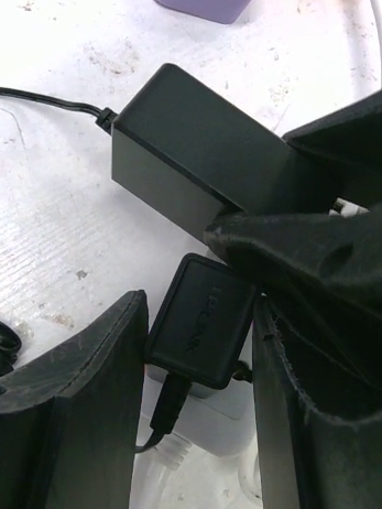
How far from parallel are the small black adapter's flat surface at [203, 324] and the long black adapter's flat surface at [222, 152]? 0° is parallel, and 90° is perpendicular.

2°

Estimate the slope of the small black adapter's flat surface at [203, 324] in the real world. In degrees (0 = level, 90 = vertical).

14°

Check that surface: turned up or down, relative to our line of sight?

up

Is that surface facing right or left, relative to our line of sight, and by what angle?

right by 8°

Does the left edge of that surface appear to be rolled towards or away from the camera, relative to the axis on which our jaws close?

towards the camera

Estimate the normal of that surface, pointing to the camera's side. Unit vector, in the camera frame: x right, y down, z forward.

[0.11, -0.29, -0.95]

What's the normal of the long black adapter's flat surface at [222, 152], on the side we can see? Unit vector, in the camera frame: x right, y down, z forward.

[0.12, -0.25, -0.96]

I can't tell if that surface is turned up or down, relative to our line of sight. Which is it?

up

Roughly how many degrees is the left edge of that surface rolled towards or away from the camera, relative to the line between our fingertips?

towards the camera by 10°

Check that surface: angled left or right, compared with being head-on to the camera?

right

